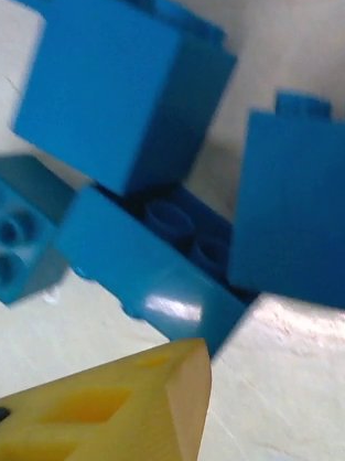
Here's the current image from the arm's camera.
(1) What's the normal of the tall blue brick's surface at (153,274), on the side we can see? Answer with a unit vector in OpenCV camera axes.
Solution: (-0.50, 0.23, -0.83)
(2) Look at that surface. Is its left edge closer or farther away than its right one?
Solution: Farther away
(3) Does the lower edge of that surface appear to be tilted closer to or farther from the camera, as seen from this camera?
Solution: Farther from the camera
